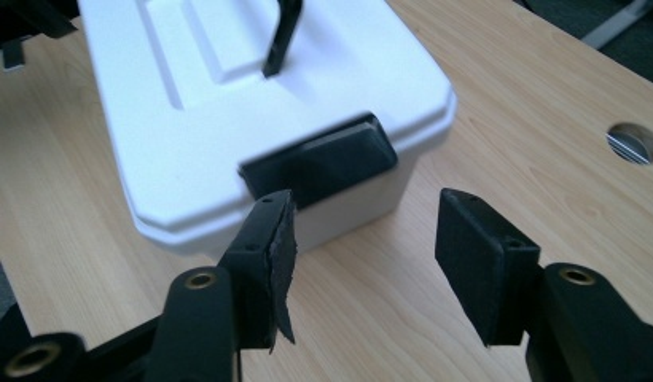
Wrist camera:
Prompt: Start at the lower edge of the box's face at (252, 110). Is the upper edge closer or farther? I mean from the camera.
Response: Farther

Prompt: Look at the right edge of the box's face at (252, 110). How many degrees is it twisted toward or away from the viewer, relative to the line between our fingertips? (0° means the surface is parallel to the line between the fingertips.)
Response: Toward the viewer by 1°

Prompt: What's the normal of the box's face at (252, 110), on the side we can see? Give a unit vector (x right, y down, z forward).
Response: (-0.04, -0.42, -0.91)

